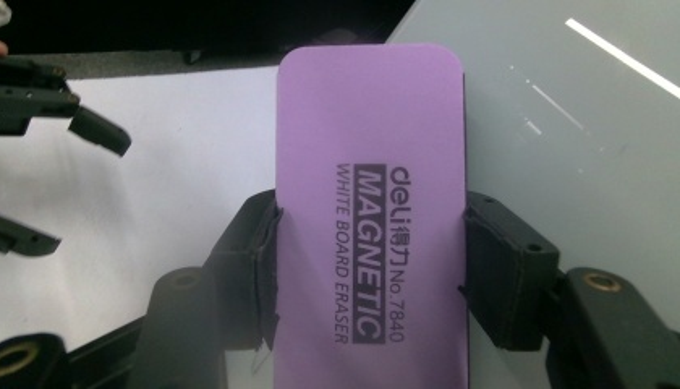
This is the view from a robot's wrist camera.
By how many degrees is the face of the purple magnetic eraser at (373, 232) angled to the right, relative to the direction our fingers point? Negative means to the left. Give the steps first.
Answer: Normal (right, down, forward): (-0.09, -0.02, -1.00)
Fingers: (-0.01, -0.31, 0.95)
Result: -6
